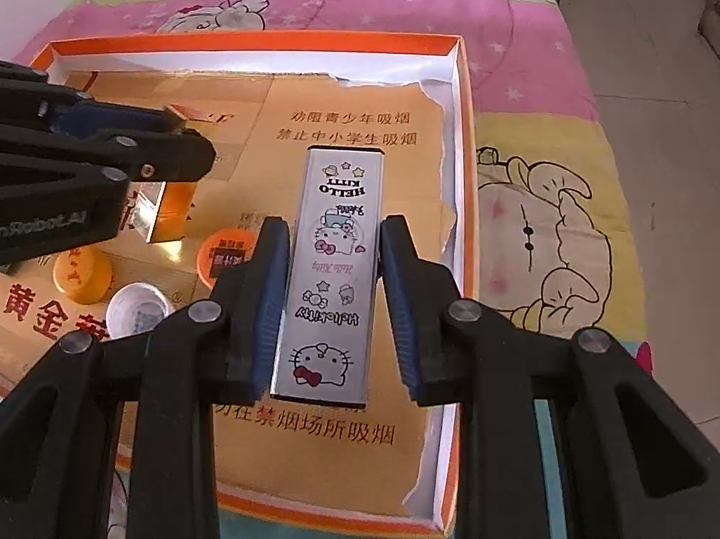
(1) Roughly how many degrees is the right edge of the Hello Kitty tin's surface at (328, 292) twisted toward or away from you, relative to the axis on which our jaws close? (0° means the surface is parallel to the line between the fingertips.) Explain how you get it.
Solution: Normal (right, down, forward): [-0.01, -0.28, -0.96]
Line between the fingertips: [1.00, -0.01, 0.06]
Result: 4° toward
